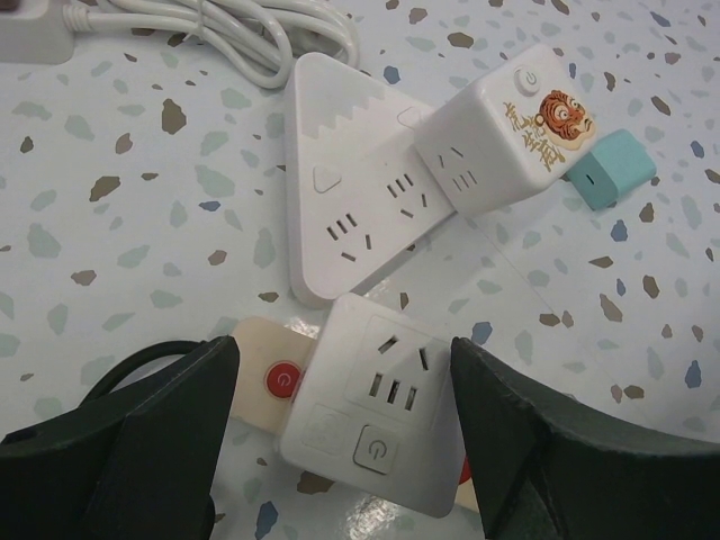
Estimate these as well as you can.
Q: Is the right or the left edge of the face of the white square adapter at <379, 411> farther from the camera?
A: the right edge
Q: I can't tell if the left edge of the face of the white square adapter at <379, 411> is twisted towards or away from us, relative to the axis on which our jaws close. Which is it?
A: towards us
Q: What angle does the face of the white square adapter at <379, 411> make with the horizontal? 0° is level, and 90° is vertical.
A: 0°
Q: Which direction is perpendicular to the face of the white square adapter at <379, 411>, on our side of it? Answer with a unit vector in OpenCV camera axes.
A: [0.19, -0.33, -0.92]
